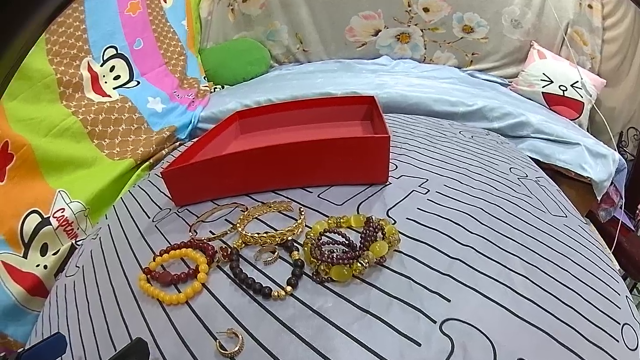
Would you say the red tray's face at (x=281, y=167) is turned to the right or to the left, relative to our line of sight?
To the left

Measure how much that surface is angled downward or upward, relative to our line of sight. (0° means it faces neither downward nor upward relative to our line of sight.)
Downward by 28°

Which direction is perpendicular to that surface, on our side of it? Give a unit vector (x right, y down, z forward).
(-0.08, 0.50, -0.86)

